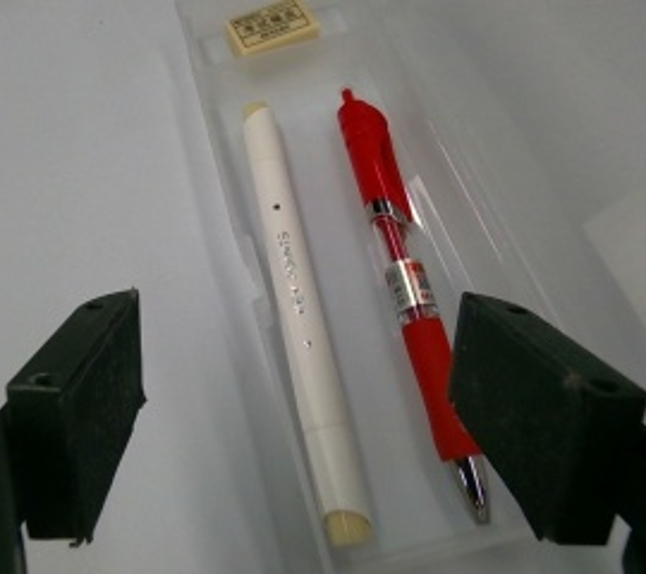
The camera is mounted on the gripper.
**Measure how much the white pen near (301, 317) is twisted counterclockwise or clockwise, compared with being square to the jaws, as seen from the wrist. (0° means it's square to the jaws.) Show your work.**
Ends: upper (252, 104); lower (352, 544)
Axis, lower to upper (right, down, forward): [-0.22, -0.88, 0.42]
Fingers: [-0.15, -0.29, 0.94]
Result: Counterclockwise by 13°.

